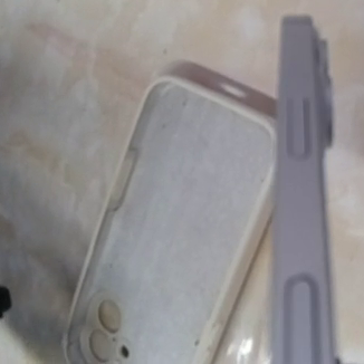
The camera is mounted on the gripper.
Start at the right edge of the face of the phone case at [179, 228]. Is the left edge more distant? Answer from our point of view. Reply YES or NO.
YES
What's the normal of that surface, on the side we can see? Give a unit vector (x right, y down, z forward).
x=-0.63, y=-0.01, z=-0.78
